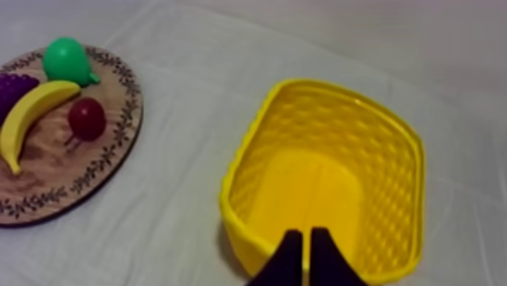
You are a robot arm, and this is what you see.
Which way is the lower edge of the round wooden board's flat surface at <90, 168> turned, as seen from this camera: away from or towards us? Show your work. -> Normal (right, down, forward): [0.06, -0.64, -0.76]
Result: towards
